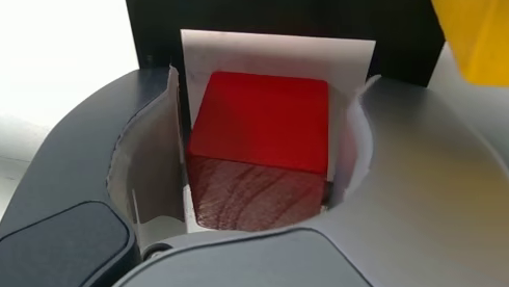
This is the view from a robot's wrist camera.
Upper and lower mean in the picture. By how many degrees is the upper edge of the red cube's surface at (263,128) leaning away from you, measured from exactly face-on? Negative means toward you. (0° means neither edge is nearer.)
43
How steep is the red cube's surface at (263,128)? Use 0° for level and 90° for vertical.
89 deg
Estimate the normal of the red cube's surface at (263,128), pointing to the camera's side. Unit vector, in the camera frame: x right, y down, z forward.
x=0.04, y=-0.66, z=-0.75
